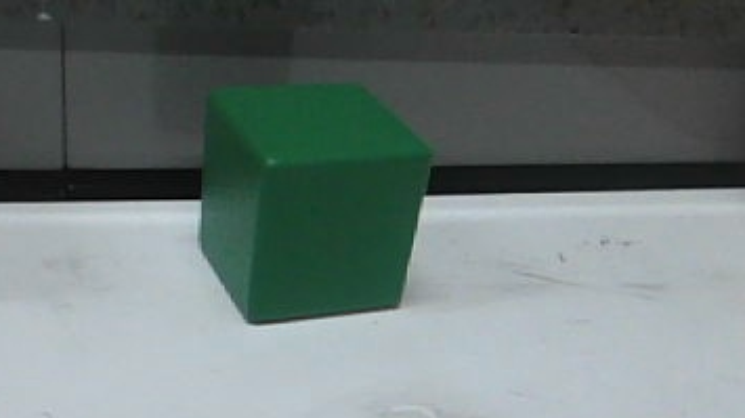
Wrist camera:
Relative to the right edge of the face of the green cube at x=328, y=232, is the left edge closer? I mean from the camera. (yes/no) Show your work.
Normal (right, down, forward): [0.39, 0.46, -0.80]
Result: yes
